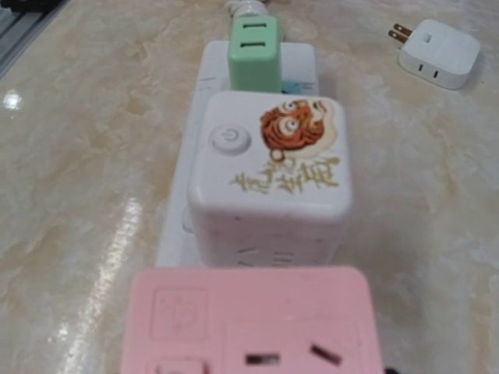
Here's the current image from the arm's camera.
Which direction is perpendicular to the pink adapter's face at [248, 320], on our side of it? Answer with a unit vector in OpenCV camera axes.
(0.06, -0.62, -0.78)
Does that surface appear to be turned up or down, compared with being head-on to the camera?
Up
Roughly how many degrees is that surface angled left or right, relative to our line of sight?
3° right
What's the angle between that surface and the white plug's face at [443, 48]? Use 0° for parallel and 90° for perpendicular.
8°
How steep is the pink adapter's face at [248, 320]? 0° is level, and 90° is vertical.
6°
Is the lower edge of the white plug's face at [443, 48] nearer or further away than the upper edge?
Nearer
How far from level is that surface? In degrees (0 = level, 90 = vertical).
2°
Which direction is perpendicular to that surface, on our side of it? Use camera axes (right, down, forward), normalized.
(-0.04, -0.55, -0.83)
